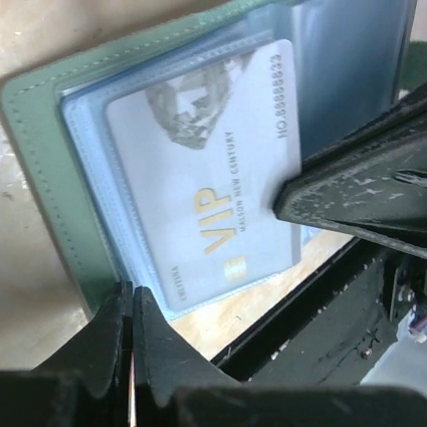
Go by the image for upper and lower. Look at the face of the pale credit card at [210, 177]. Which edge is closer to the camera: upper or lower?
the upper edge
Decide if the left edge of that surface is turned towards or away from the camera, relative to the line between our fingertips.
towards the camera
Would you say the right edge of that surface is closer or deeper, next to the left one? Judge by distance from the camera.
deeper
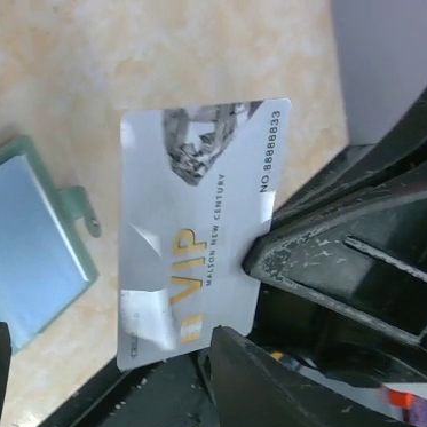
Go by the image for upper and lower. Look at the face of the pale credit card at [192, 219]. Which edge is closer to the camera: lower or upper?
the upper edge
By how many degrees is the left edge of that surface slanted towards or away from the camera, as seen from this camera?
34° towards the camera
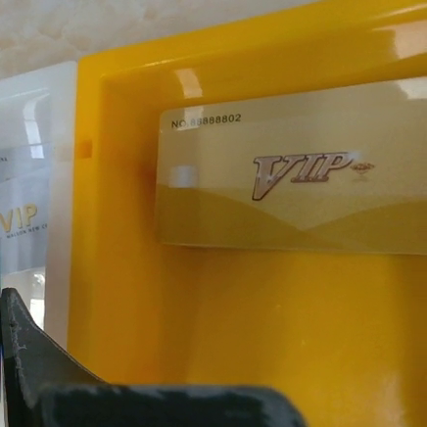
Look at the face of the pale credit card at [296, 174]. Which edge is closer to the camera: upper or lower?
the lower edge
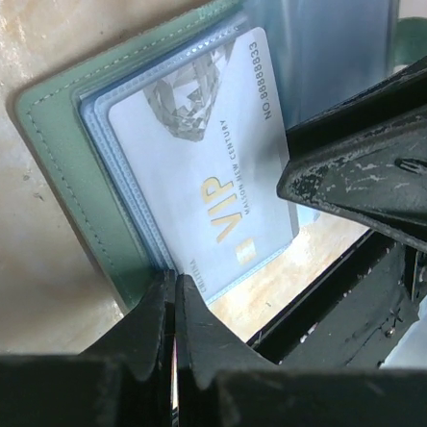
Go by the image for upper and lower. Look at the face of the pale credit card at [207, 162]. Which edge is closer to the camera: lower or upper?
the upper edge
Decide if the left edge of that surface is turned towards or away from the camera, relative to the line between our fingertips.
towards the camera
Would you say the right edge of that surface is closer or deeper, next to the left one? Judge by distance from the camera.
deeper
